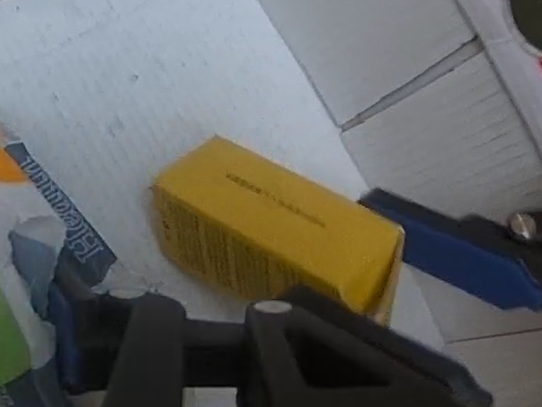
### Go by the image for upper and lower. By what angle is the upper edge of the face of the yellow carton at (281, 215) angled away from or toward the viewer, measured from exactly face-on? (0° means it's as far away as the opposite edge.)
46° away from the viewer

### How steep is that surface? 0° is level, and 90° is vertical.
45°

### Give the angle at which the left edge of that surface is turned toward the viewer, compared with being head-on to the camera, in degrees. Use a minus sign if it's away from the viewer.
-2

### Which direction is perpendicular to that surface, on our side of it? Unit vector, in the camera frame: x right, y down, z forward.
(-0.03, -0.73, -0.68)

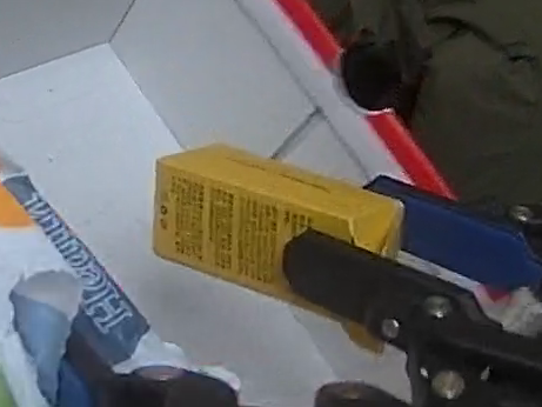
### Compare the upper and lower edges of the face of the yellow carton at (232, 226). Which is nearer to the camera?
the upper edge

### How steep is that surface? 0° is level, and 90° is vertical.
84°

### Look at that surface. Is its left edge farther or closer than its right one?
farther

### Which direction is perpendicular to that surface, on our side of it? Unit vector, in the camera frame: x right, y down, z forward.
(-0.55, 0.31, -0.78)

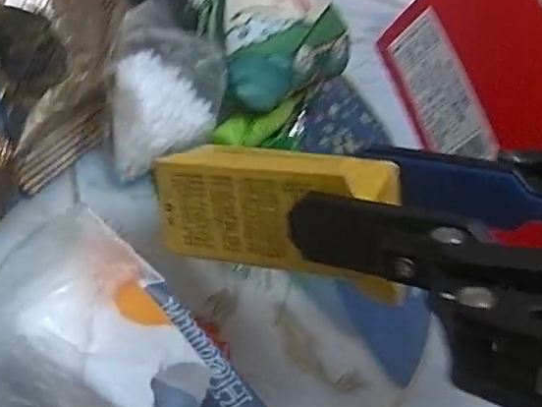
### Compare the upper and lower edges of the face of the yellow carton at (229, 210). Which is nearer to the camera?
the upper edge

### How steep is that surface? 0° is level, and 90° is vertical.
87°

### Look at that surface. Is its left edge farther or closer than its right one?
farther

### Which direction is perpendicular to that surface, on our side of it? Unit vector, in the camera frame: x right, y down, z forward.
(-0.52, 0.36, -0.77)

